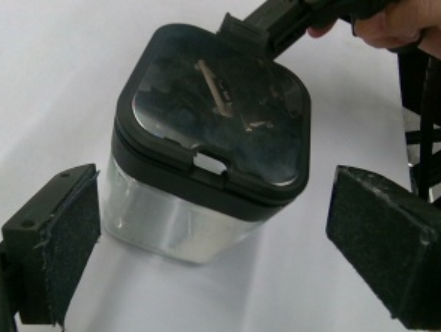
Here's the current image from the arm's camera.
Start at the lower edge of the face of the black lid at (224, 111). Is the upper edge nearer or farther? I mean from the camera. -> farther
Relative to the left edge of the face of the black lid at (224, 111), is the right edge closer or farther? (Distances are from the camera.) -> farther
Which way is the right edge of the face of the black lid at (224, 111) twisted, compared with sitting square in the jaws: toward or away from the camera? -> away
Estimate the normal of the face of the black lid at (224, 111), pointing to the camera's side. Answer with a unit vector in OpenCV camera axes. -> (0.35, -0.50, -0.79)
